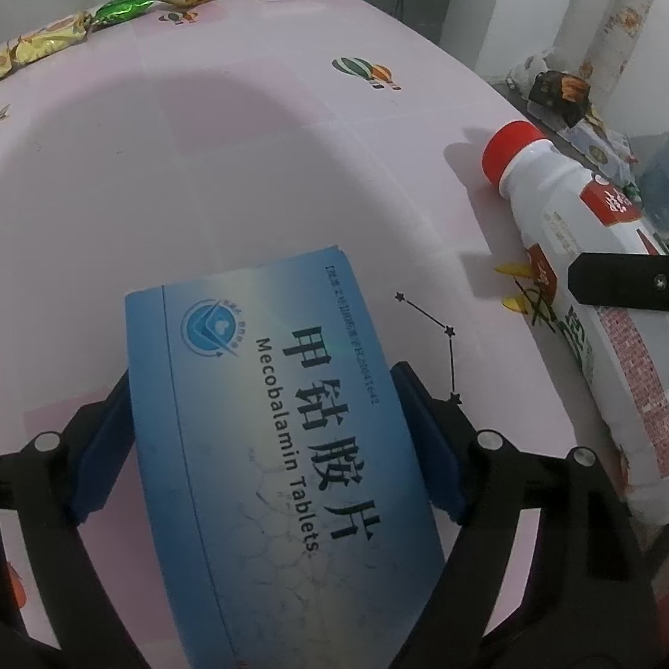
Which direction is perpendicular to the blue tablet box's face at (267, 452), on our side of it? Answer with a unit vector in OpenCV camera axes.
(0.15, -0.39, -0.91)
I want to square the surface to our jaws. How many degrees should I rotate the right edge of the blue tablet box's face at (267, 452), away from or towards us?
Turn it away from us by 1 degree.
